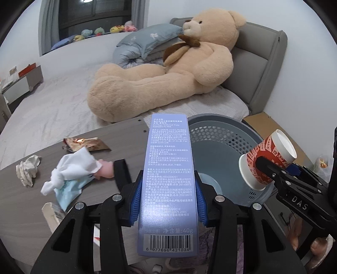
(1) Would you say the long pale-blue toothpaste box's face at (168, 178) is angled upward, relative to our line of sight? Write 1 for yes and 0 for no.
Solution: 1
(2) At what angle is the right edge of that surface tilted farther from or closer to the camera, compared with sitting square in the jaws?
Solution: 1 degree farther
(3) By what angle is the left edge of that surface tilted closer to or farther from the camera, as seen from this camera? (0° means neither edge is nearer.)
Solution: 1 degree closer
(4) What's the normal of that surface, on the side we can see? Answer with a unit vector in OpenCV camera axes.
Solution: [0.02, -0.68, -0.73]
